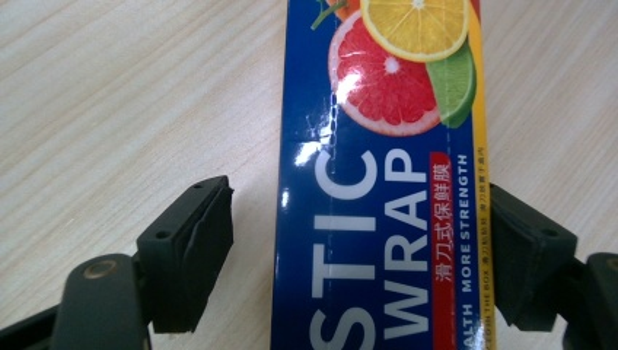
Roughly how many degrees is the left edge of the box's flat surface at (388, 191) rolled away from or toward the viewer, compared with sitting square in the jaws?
Toward the viewer by 3 degrees

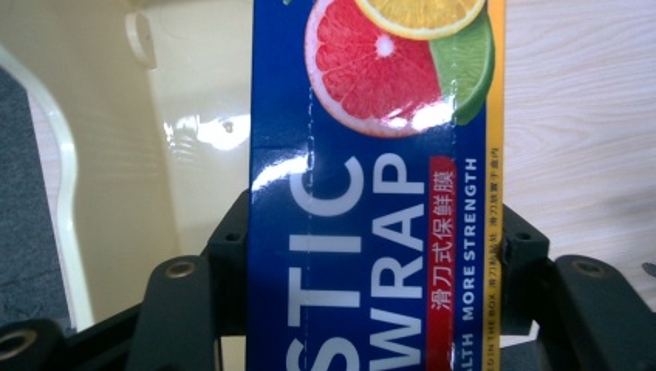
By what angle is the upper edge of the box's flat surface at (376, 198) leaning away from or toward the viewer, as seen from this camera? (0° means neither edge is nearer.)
Toward the viewer by 2 degrees

